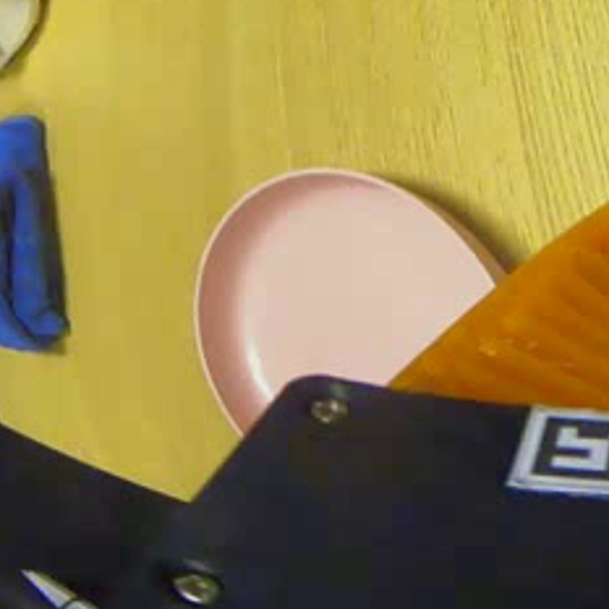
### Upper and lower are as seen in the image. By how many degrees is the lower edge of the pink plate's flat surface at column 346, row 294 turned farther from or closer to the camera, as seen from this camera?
farther from the camera by 6°

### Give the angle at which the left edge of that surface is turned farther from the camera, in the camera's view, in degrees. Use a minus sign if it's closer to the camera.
44

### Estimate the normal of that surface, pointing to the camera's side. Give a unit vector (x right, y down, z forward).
(-0.72, 0.08, -0.69)

